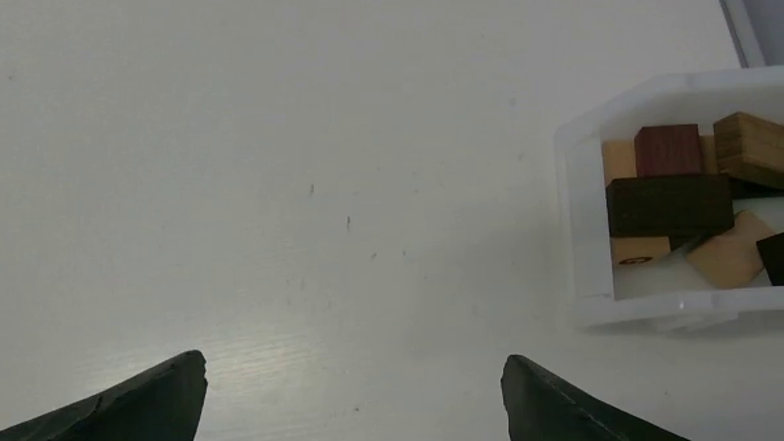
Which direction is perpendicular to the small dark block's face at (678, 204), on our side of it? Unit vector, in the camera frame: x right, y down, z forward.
x=-0.12, y=-0.27, z=-0.96
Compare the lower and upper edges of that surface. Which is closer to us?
The lower edge.
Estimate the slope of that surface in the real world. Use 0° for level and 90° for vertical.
4°.
